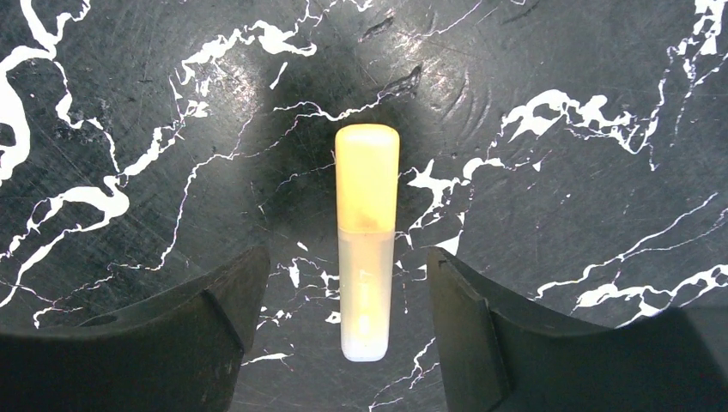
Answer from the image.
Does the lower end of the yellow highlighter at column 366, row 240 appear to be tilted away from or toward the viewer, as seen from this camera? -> Away
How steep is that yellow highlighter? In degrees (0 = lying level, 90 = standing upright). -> 2 deg
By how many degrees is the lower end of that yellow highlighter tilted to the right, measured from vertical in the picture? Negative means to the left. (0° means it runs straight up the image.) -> 0
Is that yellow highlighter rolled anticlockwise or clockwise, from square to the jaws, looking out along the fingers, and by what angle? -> Anticlockwise by 1 deg
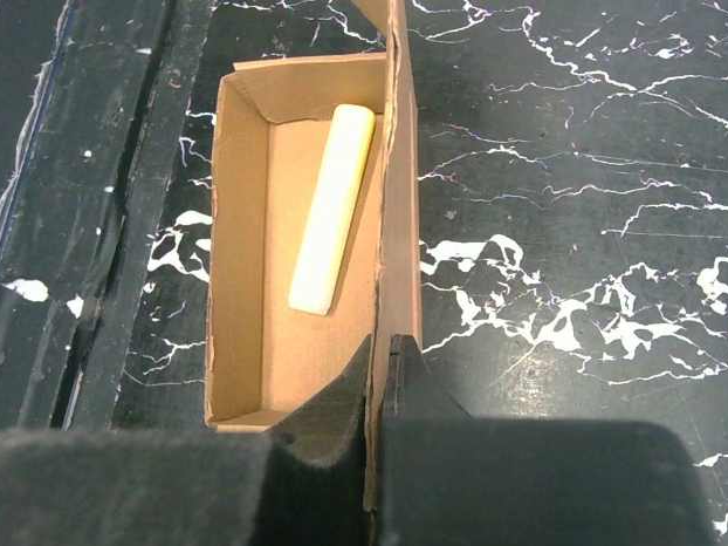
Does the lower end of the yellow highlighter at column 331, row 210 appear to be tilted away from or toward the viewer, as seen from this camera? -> Toward
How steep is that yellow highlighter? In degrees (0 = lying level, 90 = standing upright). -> 4 deg
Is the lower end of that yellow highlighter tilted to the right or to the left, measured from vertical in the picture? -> Left
